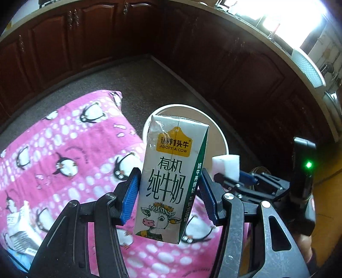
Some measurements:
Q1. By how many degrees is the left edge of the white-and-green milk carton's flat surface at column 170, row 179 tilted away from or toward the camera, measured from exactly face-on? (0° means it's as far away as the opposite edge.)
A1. away by 6 deg

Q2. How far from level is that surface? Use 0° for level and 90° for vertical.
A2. 34 deg

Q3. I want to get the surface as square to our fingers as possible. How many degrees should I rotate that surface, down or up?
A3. turn it down by 17 deg

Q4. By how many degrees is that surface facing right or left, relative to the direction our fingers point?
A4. left by 7 deg

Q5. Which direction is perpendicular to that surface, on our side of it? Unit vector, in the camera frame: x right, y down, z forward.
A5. [-0.10, -0.03, -0.99]

